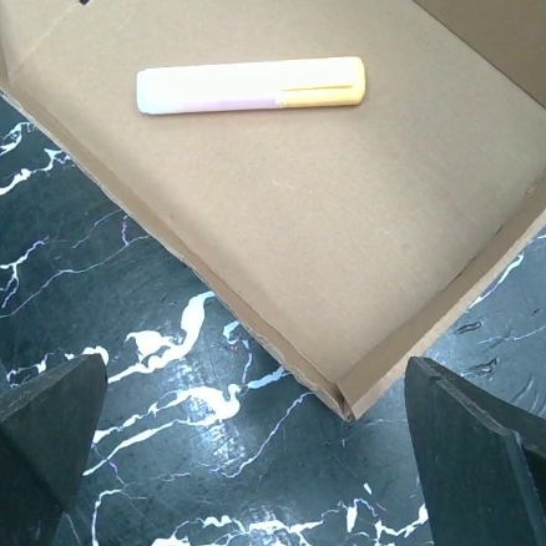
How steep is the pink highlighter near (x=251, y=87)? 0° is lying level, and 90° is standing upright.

1°

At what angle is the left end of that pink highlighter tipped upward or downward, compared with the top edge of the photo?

4° downward

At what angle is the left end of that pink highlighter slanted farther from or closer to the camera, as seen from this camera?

8° farther from the camera

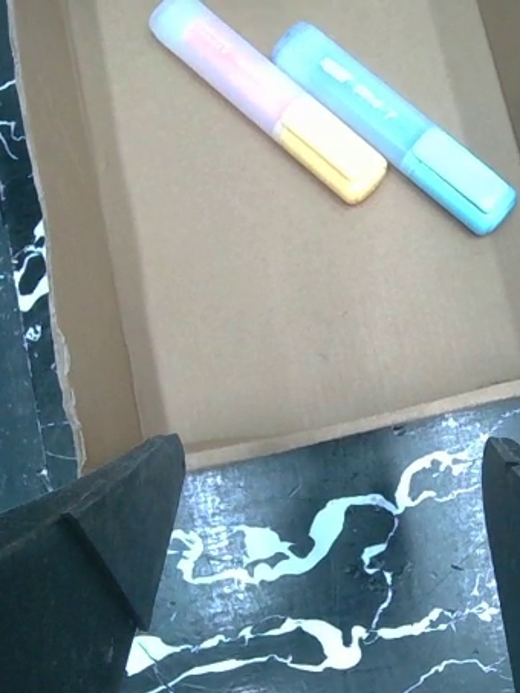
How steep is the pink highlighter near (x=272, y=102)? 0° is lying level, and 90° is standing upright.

1°

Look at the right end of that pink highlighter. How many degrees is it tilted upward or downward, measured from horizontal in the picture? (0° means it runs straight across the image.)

39° downward

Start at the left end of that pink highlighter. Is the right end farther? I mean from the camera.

No

